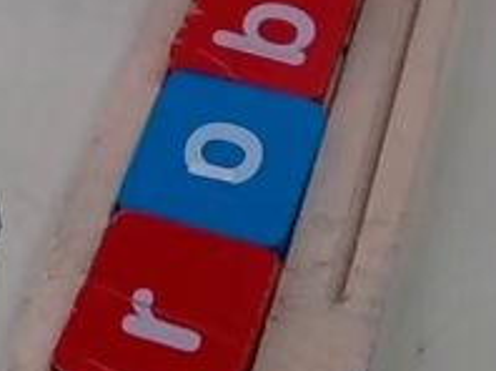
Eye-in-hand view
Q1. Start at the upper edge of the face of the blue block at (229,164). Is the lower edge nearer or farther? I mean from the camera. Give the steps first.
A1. Normal (right, down, forward): [-0.02, -0.46, -0.89]
Result: nearer

